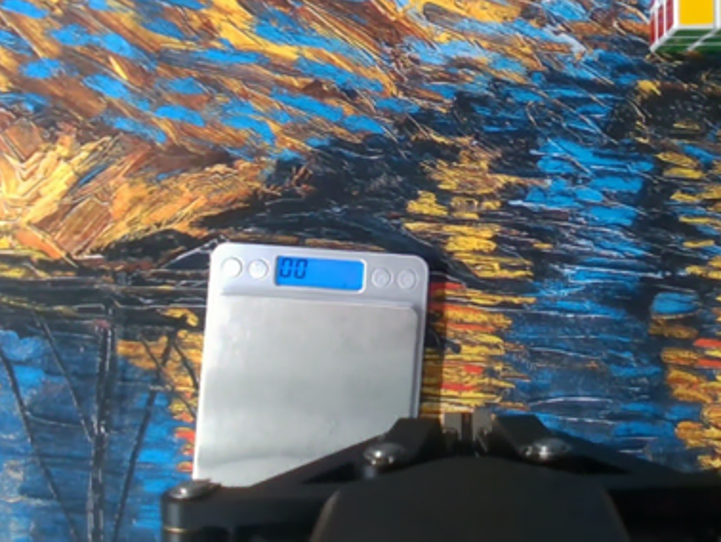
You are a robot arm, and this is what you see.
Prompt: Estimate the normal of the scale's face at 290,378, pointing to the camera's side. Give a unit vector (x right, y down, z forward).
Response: [-0.16, 0.01, -0.99]

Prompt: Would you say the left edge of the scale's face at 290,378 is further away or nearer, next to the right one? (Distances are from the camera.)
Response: further away

